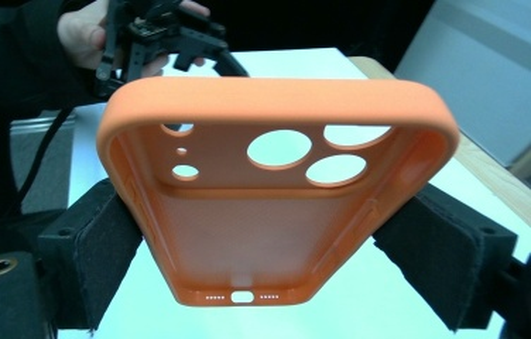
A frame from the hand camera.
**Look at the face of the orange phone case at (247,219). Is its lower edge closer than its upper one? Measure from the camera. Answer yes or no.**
no

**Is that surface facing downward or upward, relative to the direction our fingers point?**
downward

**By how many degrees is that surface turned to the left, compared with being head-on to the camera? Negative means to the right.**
-5

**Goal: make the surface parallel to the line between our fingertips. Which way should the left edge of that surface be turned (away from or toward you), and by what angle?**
turn it away from me by 1°

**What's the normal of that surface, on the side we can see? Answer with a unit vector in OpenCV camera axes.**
[0.08, 0.77, -0.63]

